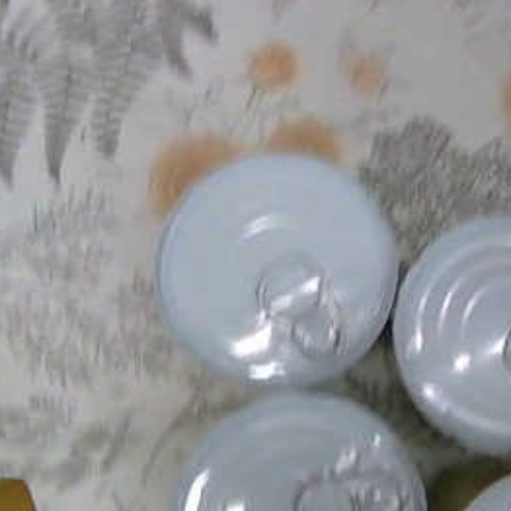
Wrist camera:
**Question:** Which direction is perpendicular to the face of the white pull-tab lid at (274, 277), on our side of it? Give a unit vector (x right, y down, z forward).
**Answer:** (-0.10, -0.15, -0.98)

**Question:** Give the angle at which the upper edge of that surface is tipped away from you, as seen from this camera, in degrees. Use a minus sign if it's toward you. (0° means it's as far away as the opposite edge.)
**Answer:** 7

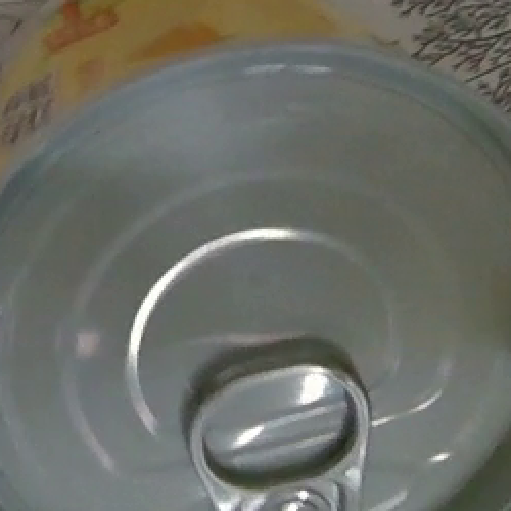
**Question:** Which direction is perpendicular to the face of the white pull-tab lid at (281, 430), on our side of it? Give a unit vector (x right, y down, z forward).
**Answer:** (0.22, 0.53, -0.82)

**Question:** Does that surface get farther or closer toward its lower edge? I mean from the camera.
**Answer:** farther

